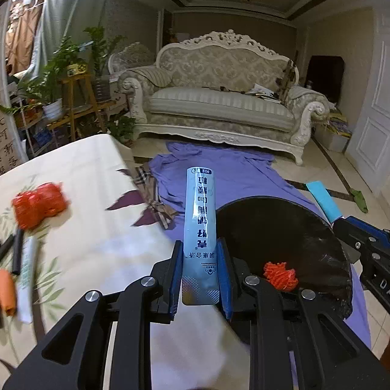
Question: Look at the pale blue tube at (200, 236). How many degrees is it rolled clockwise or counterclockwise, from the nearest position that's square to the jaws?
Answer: Clockwise by 1°

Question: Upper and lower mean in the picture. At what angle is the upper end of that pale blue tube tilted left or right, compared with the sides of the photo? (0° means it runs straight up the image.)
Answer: Right by 1°

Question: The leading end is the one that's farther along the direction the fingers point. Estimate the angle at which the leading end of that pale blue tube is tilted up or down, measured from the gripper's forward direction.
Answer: Up by 60°

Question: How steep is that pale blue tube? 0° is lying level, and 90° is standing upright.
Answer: 31°

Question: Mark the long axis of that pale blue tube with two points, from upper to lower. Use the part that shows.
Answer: (200, 167) and (199, 305)

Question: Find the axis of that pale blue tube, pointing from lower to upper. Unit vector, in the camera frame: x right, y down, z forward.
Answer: [0.02, -0.96, 0.29]

